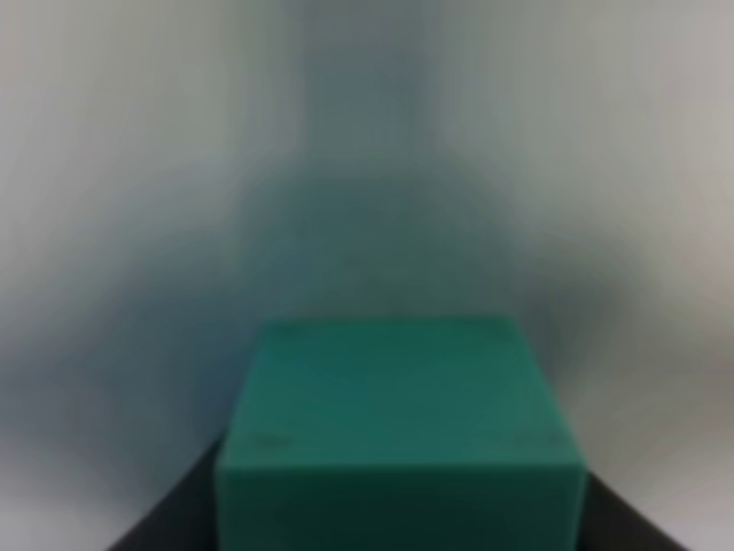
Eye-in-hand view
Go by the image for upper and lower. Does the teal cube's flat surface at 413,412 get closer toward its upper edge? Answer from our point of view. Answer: no
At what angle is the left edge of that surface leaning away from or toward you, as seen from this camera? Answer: toward me by 2°
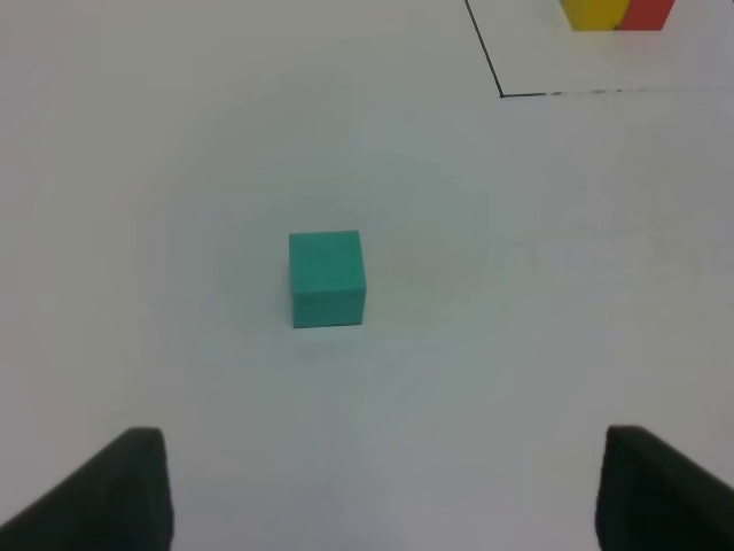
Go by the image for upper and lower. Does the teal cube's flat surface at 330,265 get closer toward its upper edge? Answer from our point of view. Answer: no
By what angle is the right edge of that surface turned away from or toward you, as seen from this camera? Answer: 0°
